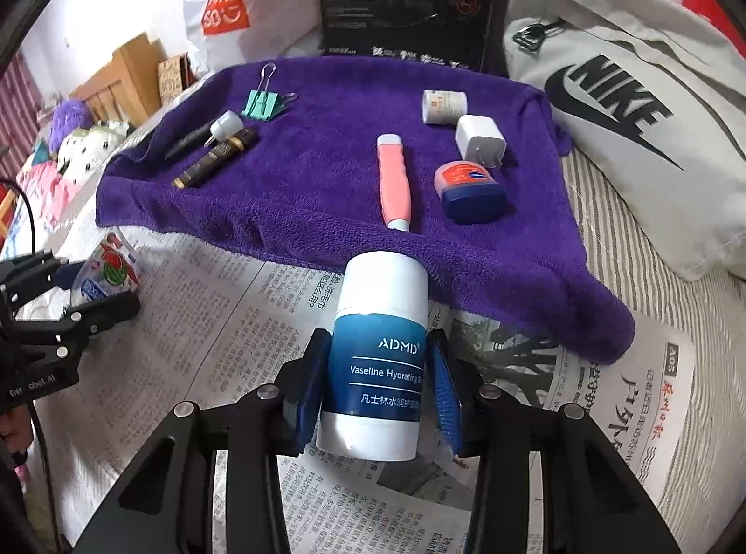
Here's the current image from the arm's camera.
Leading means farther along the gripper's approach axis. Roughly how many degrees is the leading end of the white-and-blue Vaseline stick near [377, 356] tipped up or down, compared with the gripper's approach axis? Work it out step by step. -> Ends: upper [388, 252]; lower [365, 459]
Axis, lower to upper (right, down, forward): x=0.12, y=-0.91, z=0.40
Fingers: x=0.02, y=-0.30, z=0.96
Result: 49 degrees up
